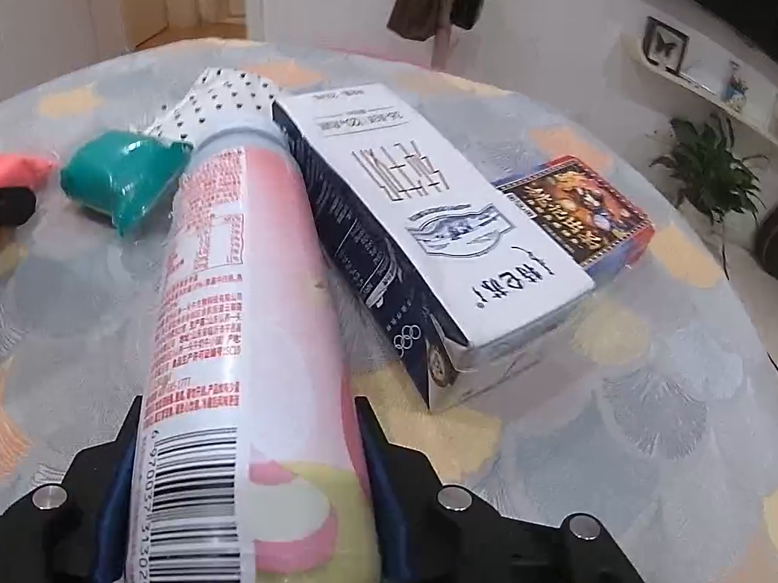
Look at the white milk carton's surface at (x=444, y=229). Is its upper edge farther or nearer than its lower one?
Farther
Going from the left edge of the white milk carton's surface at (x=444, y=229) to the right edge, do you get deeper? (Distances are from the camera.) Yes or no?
Yes
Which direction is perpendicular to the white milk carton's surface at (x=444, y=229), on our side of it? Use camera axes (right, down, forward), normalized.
[0.16, -0.62, -0.77]
